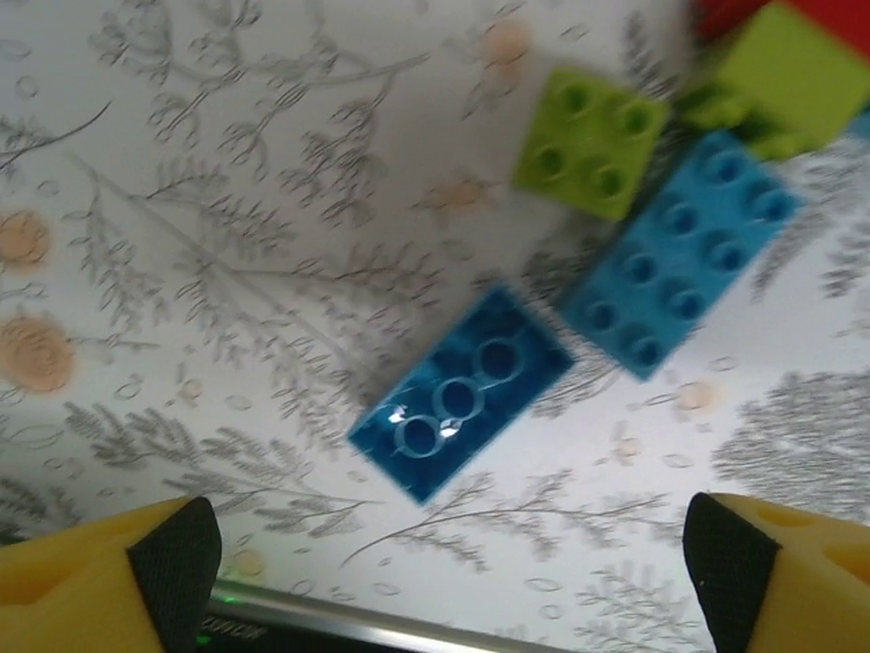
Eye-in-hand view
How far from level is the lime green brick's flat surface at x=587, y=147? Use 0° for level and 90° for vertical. 1 degree
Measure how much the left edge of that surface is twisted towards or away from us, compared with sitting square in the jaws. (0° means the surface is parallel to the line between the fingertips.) 3 degrees away from us
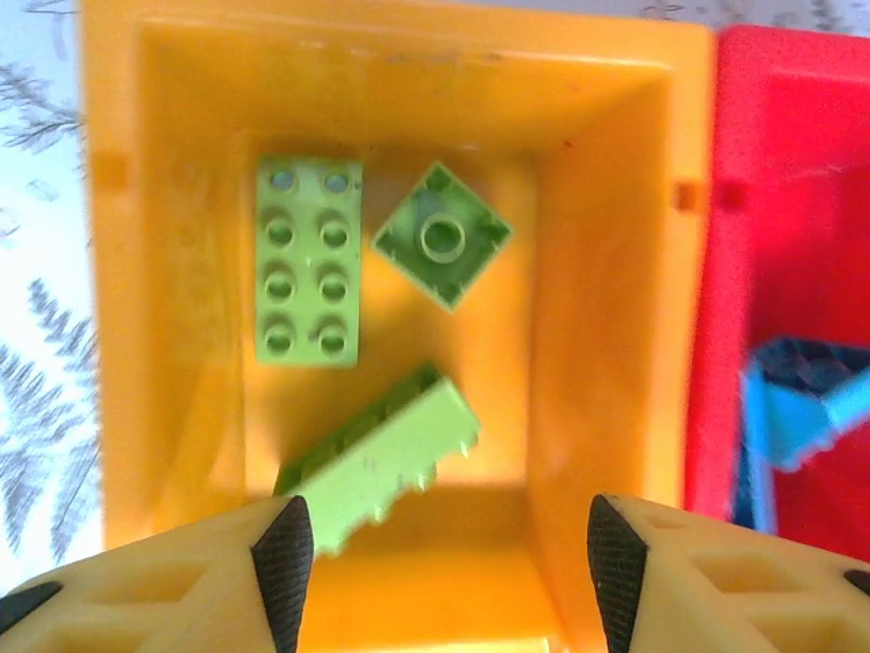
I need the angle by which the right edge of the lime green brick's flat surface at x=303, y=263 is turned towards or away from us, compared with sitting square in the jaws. 11 degrees away from us
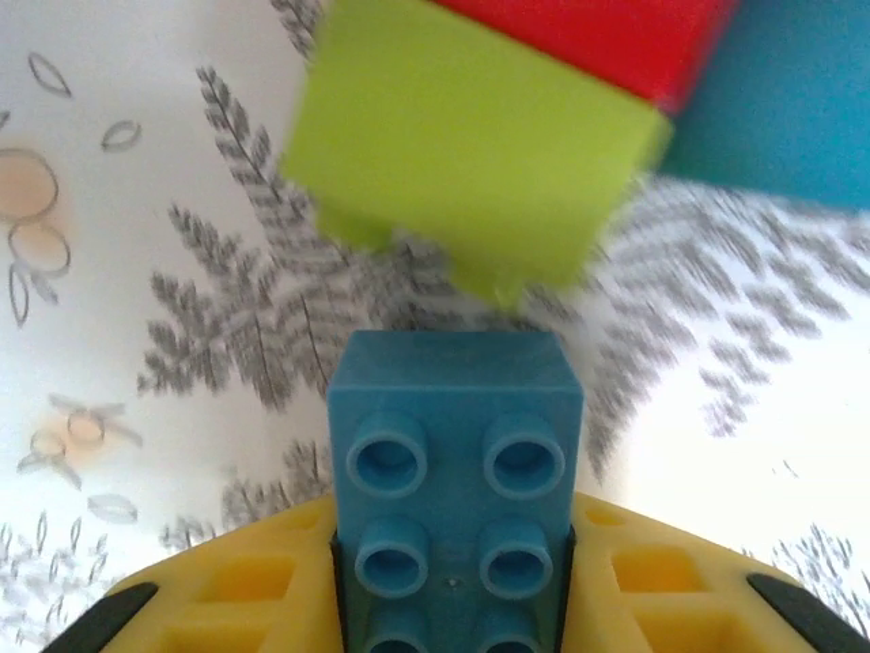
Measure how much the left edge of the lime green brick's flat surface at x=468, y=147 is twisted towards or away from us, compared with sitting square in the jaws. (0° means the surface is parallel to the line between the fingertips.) 2 degrees away from us
